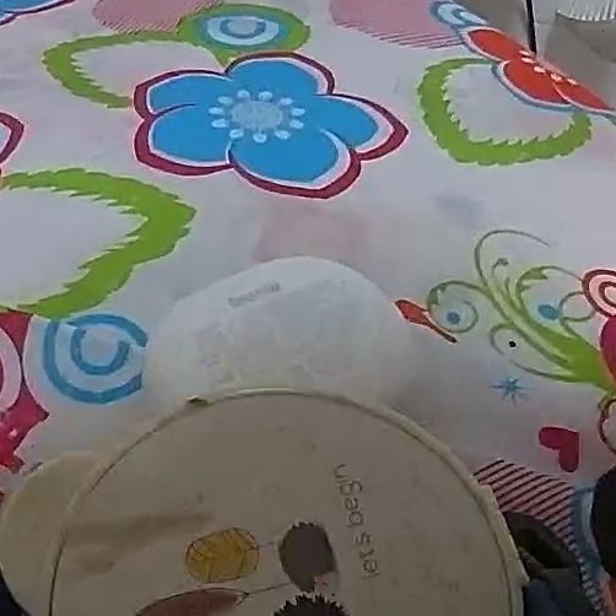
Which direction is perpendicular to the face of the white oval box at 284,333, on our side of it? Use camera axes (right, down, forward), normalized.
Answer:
[0.06, -0.68, -0.73]
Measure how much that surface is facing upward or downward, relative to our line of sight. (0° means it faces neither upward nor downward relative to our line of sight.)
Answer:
Up by 41 deg.
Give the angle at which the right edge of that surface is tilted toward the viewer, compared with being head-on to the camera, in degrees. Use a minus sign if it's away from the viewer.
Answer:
-3
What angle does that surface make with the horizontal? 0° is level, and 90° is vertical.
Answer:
1 deg.
